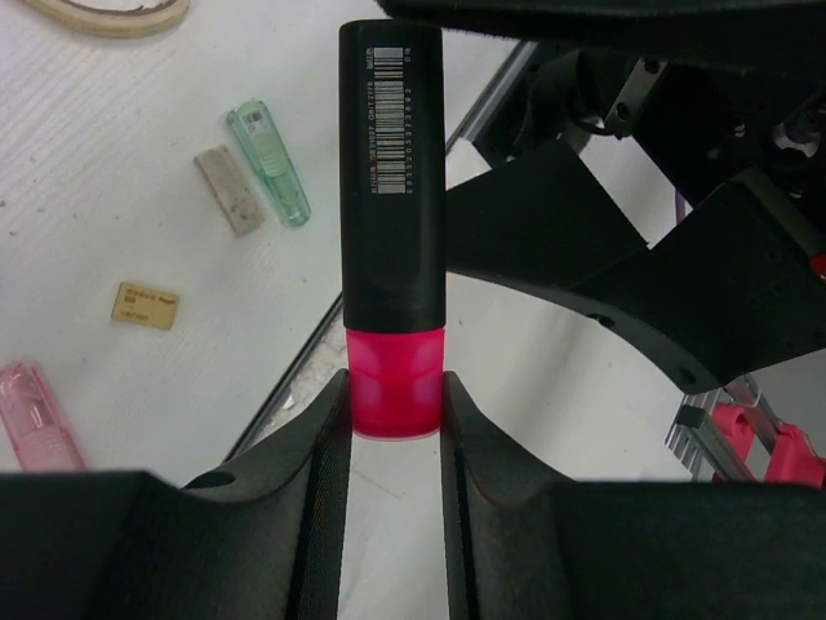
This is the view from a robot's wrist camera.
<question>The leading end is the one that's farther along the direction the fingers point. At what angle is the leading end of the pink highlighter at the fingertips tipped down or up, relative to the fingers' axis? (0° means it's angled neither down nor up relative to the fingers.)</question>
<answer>up by 55 deg</answer>
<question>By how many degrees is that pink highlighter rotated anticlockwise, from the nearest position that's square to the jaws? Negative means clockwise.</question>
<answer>2</answer>
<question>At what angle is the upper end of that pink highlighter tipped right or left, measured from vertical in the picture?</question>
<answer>left by 2 deg</answer>
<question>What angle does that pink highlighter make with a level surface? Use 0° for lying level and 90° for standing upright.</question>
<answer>7 deg</answer>
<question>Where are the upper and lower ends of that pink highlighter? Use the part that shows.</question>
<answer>(387,21) and (399,438)</answer>
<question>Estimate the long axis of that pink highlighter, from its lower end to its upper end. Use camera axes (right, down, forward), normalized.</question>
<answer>(-0.02, -0.97, -0.22)</answer>
